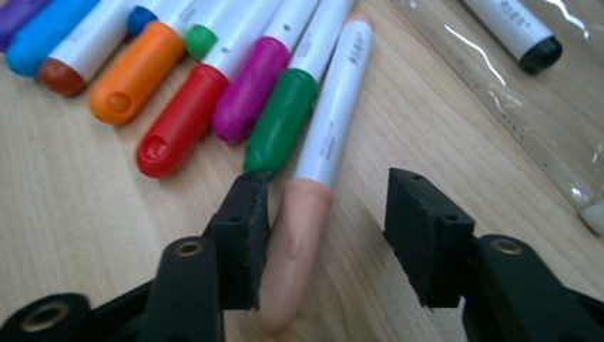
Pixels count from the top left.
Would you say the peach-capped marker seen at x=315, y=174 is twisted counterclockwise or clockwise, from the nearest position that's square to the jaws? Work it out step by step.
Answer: Ends: upper x=361, y=14; lower x=268, y=333
Axis, lower to upper (right, down, forward): x=0.27, y=-0.87, z=0.42
Fingers: x=-0.01, y=-0.29, z=0.96
Result: CW
